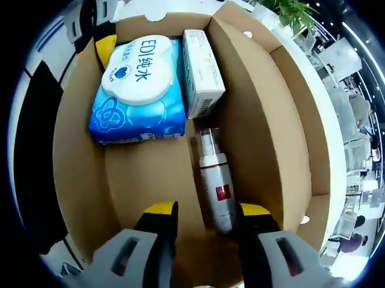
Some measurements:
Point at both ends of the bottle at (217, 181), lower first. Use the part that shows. (227, 233) and (205, 129)
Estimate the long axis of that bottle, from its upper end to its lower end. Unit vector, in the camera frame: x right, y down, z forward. [0.19, 0.96, -0.22]
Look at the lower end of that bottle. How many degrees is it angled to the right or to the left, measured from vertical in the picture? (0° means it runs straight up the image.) 12° right
